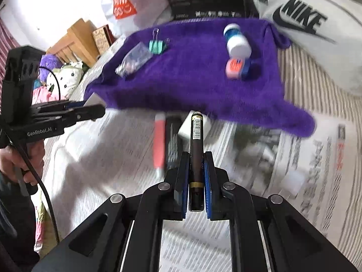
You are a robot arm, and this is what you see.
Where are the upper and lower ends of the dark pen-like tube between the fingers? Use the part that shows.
197,112 and 196,211
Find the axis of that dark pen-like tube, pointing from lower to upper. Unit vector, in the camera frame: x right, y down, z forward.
[0.07, -0.87, 0.49]
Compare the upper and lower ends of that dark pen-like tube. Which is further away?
Upper.
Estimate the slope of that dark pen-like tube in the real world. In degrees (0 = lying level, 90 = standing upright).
6 deg.
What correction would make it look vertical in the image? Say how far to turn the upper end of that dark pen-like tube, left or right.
Turn it 1 deg left.
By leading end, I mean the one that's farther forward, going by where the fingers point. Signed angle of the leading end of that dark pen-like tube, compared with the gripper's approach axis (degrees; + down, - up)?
-38
